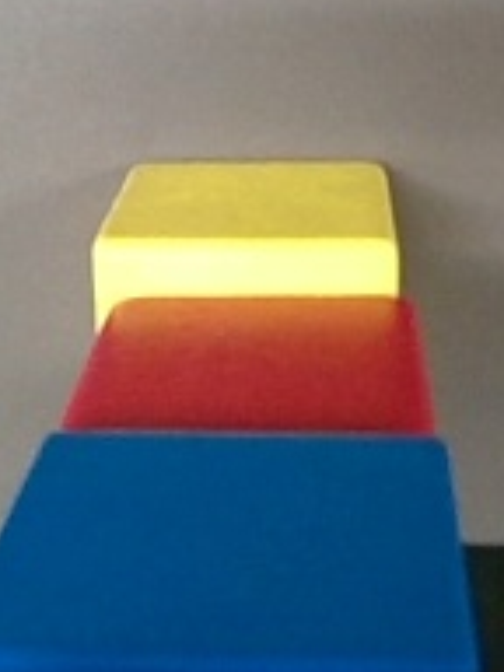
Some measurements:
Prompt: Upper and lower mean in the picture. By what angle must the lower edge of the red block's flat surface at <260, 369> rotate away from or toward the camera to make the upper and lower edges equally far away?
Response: turn it 63 degrees away from the camera

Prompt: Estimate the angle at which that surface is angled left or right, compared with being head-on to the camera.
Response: 1 degree left

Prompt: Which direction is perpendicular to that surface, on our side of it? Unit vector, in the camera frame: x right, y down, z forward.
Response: x=-0.01, y=-0.90, z=-0.43

